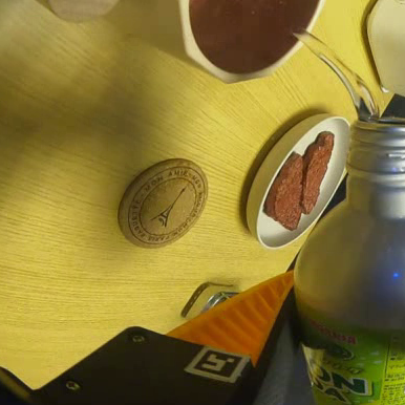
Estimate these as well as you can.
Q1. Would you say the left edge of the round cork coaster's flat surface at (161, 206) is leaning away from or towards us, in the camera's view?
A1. Towards us

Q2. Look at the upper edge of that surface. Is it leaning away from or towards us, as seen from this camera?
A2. Towards us

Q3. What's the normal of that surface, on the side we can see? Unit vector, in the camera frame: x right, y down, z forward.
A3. (0.65, 0.42, -0.64)

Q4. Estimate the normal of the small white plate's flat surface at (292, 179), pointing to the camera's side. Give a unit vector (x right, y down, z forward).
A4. (0.65, 0.41, -0.64)

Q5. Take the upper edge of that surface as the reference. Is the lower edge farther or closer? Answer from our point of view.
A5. Farther

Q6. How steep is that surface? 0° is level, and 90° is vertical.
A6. 2 deg

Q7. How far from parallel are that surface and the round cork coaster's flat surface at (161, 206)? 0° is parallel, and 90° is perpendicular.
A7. 0 deg

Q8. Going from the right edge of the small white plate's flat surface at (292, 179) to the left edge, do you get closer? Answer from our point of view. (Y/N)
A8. Y

